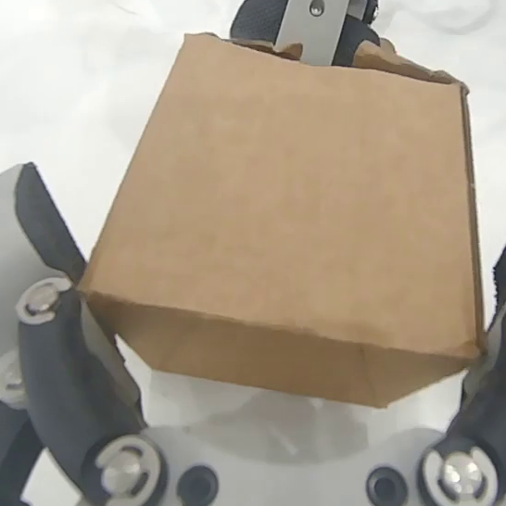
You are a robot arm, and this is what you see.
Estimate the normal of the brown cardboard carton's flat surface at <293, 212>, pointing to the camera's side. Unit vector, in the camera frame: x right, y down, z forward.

(0.00, -0.40, -0.92)

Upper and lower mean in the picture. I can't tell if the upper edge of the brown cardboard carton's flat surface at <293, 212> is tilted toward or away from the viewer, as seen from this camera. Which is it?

Away

